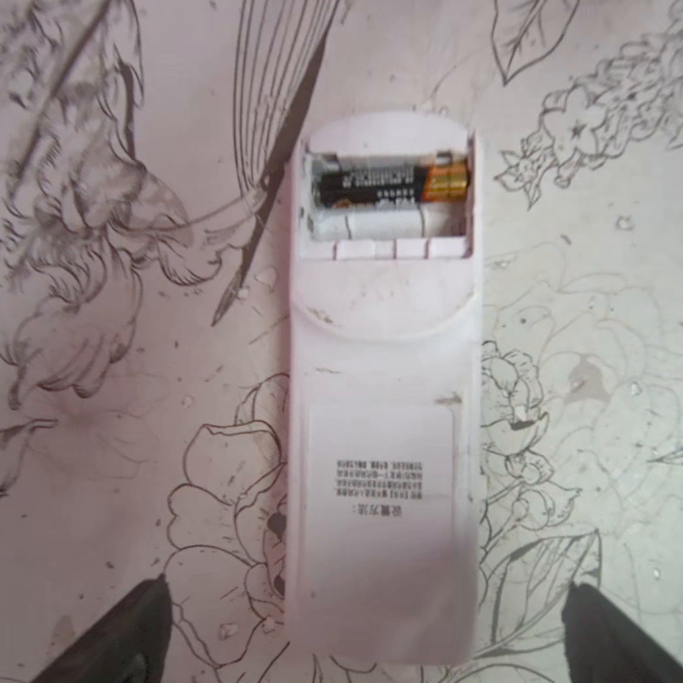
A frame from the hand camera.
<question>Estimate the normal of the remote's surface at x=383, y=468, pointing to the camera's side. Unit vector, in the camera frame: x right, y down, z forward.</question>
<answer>x=-0.20, y=-0.08, z=-0.98</answer>
